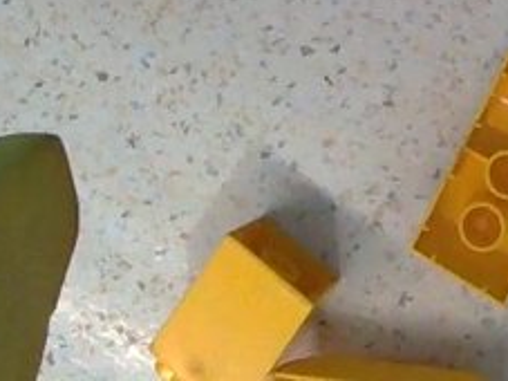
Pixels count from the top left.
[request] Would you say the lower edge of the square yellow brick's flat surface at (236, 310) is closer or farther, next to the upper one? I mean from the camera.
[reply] farther
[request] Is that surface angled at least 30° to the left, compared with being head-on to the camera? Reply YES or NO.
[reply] NO
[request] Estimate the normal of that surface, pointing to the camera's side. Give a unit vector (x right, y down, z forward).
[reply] x=-0.29, y=0.11, z=-0.95
